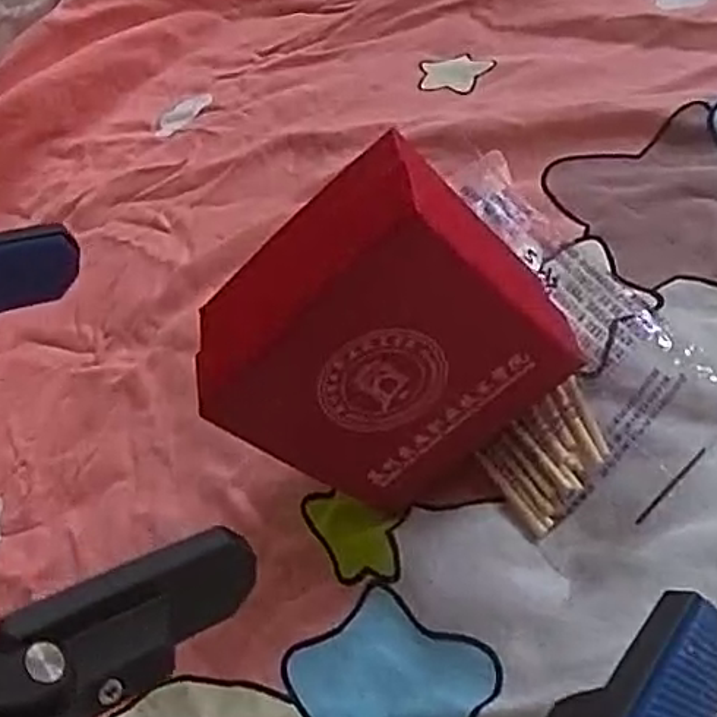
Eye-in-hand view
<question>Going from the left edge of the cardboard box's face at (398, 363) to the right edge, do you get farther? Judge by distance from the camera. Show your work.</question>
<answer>Normal (right, down, forward): (0.17, 0.69, -0.71)
Result: Yes</answer>
